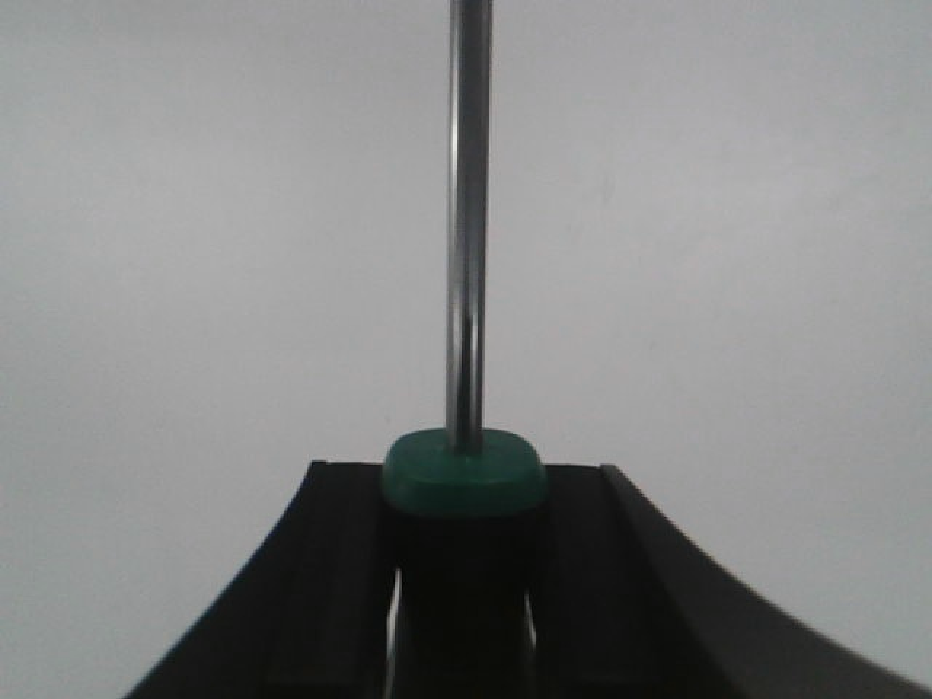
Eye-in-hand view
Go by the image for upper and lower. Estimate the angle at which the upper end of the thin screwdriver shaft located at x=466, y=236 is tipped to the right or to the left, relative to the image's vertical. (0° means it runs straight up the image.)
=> right by 1 degree
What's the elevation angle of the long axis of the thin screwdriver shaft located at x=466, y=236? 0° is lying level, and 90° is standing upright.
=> 24 degrees
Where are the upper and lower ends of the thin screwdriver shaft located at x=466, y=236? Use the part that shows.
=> x=469, y=0 and x=464, y=452
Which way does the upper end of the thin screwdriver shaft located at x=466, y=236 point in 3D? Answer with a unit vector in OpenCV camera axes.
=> x=0.01, y=-0.99, z=-0.17
